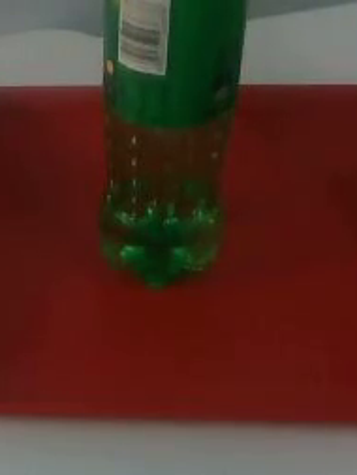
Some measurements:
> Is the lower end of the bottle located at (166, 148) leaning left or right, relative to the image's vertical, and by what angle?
5° left
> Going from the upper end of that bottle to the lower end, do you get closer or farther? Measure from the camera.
farther
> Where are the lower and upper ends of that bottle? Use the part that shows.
(155, 286) and (178, 0)
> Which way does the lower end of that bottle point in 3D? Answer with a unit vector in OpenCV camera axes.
(-0.06, 0.73, 0.68)
